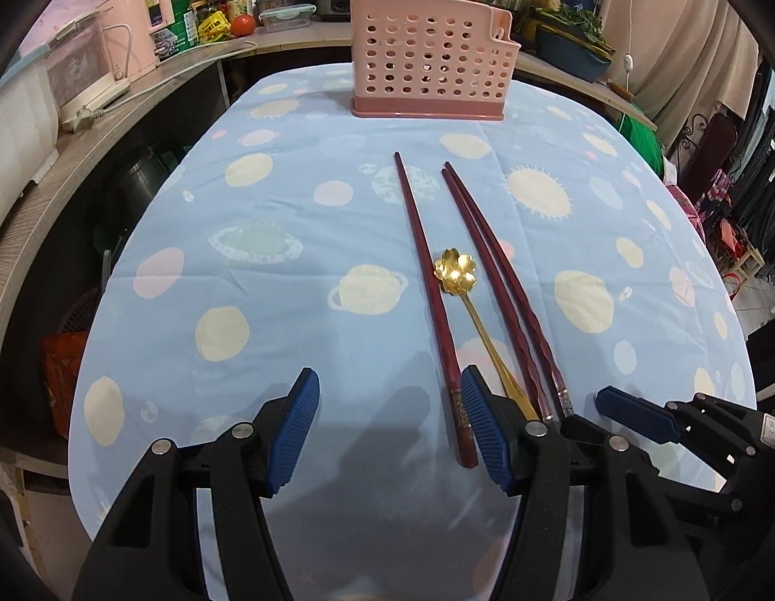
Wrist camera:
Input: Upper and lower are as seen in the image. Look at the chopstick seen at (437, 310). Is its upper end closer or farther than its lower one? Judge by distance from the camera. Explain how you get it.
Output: Ends: upper (395, 152); lower (469, 468)
Axis, lower to upper (right, down, forward): x=-0.13, y=-0.86, z=0.48
Result: Farther.
